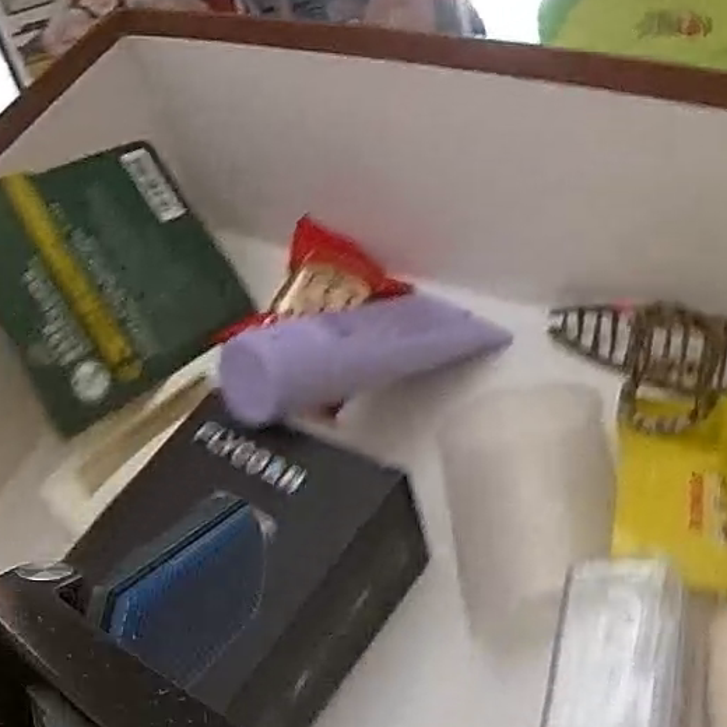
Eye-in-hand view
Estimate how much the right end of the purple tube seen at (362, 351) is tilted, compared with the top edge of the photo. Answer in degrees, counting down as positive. -14
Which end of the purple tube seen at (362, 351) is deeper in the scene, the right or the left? The right end.
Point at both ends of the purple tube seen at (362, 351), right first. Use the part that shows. (505, 314) and (219, 387)
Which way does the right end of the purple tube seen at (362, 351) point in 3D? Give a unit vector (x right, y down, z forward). [0.69, -0.19, 0.69]
